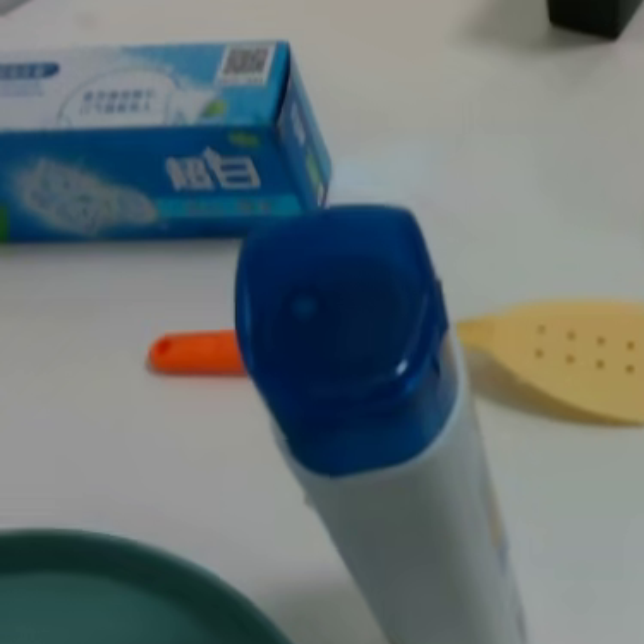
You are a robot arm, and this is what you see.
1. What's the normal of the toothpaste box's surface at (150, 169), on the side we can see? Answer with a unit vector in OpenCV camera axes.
(-0.12, 0.78, -0.61)
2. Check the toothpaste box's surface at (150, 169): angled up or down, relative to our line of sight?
Down
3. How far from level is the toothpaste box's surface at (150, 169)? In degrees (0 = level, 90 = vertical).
88°
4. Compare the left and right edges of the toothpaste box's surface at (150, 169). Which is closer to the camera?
Right
